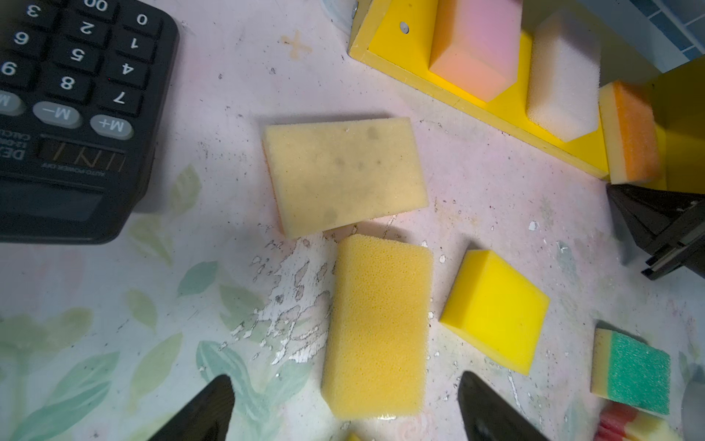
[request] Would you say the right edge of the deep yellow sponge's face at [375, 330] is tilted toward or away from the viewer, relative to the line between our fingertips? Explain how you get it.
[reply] Normal (right, down, forward): x=0.36, y=-0.17, z=-0.92
Line between the fingertips: x=1.00, y=0.00, z=0.05
Result: Away from the viewer
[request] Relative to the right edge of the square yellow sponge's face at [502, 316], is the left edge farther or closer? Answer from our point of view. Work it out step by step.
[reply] Normal (right, down, forward): x=0.36, y=-0.13, z=-0.92
Result: Closer
